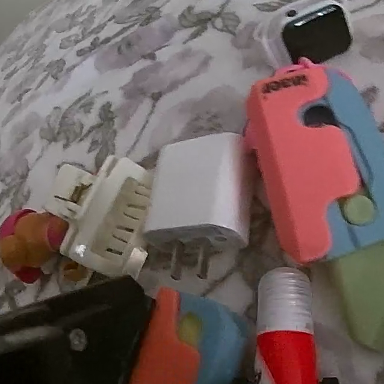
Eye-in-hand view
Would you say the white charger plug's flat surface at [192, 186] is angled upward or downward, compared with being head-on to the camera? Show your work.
Normal (right, down, forward): x=-0.46, y=-0.47, z=-0.75
Result: Up.
